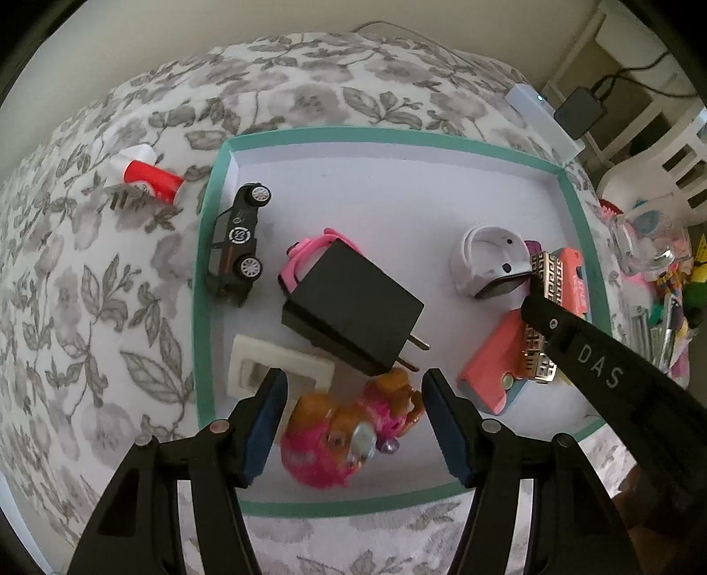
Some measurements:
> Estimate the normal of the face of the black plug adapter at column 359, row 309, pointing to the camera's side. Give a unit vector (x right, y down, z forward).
x=0.30, y=-0.33, z=-0.89
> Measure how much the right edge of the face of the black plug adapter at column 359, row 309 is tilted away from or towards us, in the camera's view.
19° away.
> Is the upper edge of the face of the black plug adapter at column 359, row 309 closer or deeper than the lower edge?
Deeper.
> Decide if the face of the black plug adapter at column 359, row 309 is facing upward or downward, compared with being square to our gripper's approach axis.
Up.
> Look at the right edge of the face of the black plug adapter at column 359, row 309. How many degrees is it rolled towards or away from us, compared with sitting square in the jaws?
16° away.
